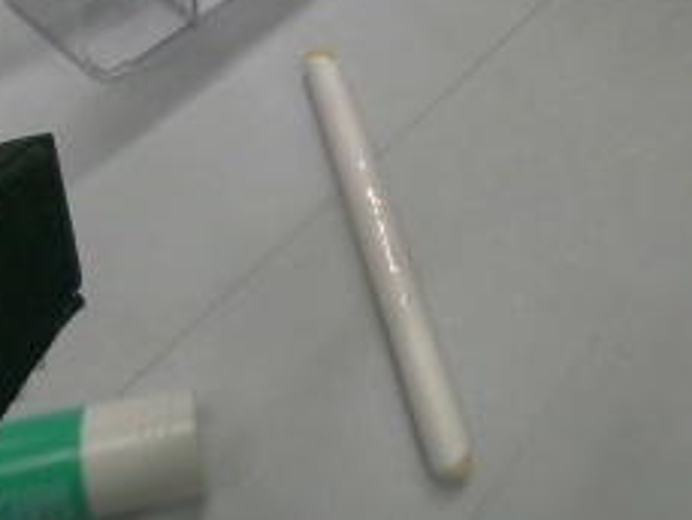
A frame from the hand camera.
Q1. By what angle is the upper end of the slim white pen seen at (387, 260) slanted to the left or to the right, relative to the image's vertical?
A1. 18° left.

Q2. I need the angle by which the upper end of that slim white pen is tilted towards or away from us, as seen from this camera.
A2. 25° away.

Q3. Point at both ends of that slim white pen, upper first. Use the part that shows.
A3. (317, 49) and (460, 481)

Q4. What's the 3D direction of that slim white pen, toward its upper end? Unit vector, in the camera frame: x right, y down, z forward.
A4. [-0.27, -0.88, 0.39]

